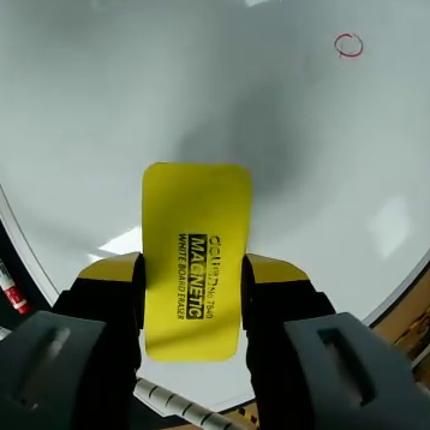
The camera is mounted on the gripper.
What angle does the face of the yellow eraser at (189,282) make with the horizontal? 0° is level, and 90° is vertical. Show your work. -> Normal (right, down, forward): [0.13, 0.17, -0.98]
Up: [0.12, 0.18, -0.98]
Result: 1°
